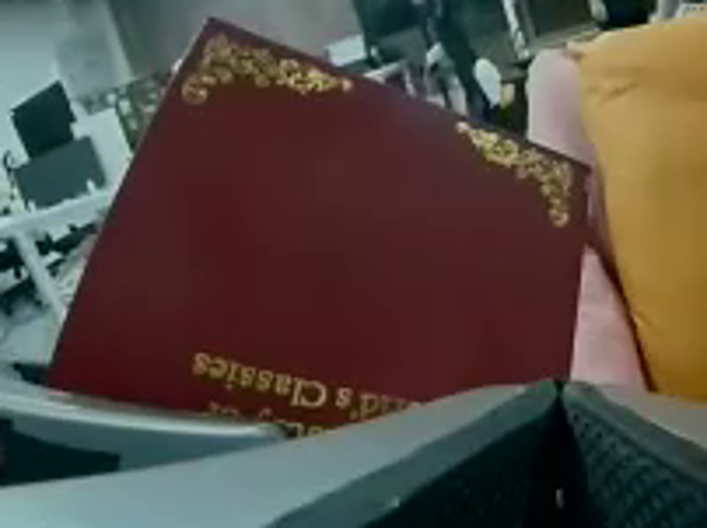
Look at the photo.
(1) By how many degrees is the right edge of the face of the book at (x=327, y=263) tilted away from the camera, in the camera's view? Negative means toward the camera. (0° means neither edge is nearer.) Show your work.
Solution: Normal (right, down, forward): [0.22, -0.10, -0.97]
Result: 10
